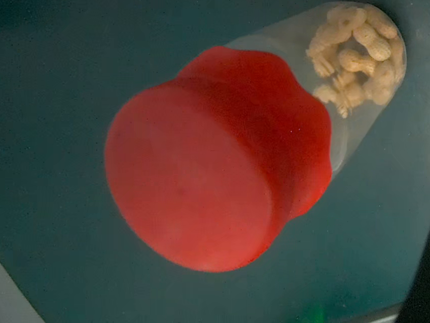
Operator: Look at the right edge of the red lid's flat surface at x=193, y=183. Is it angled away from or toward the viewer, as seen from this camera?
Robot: toward the viewer
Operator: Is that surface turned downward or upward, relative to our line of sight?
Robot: downward
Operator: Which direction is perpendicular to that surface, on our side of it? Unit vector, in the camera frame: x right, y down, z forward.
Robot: x=-0.64, y=0.46, z=-0.62
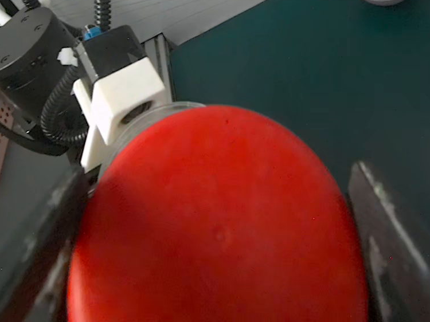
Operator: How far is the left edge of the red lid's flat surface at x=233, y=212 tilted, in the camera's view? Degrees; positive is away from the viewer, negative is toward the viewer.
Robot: -7
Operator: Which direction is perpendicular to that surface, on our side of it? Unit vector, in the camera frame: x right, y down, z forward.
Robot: x=0.09, y=-0.23, z=-0.97
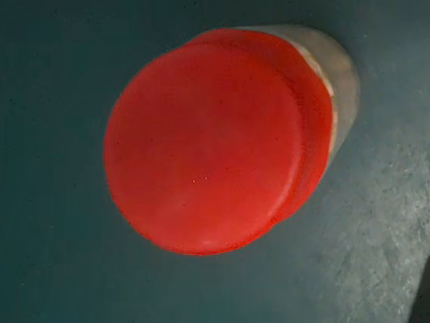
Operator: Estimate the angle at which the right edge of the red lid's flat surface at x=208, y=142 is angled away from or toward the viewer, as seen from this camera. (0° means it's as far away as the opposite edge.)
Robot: toward the viewer by 20 degrees
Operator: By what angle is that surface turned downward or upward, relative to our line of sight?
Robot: downward by 9 degrees
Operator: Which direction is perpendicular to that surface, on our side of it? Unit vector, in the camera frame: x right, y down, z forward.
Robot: x=-0.33, y=0.18, z=-0.93
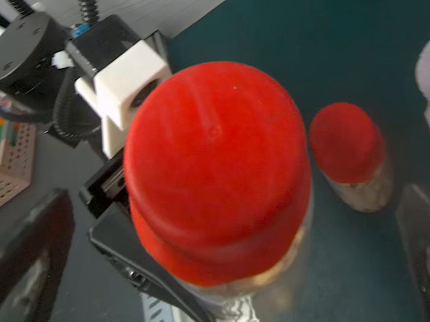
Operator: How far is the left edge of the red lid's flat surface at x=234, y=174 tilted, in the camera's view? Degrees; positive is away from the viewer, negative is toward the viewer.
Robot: 4
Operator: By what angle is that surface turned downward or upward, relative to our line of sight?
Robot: upward by 17 degrees
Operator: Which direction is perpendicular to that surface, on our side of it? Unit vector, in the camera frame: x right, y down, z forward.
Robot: x=-0.12, y=-0.32, z=-0.94
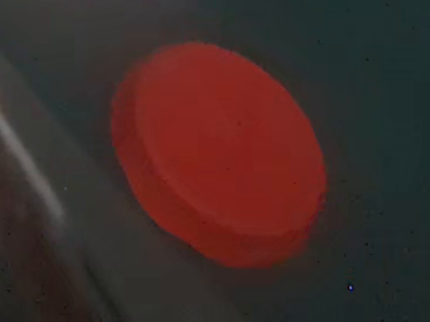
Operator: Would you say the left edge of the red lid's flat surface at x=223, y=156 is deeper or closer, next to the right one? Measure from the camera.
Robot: closer
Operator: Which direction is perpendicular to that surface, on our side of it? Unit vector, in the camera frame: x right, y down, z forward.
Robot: x=0.29, y=-0.27, z=-0.92
